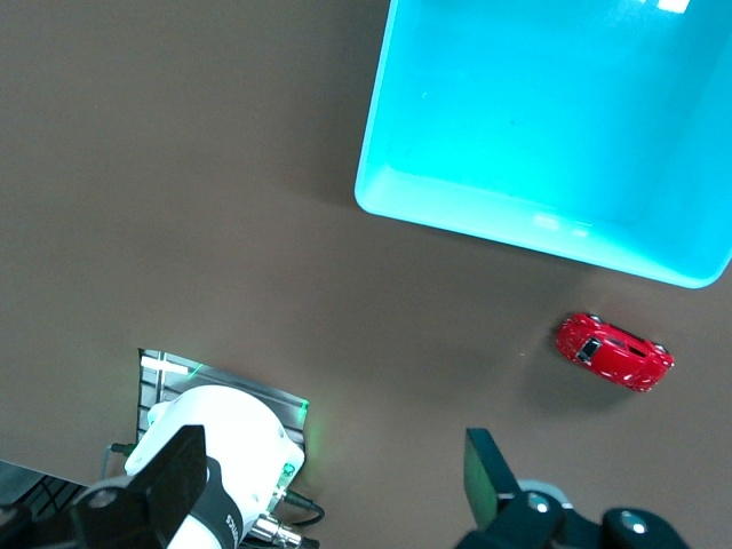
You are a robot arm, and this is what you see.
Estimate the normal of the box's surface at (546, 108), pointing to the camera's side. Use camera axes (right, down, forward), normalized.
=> x=-0.13, y=0.39, z=-0.91
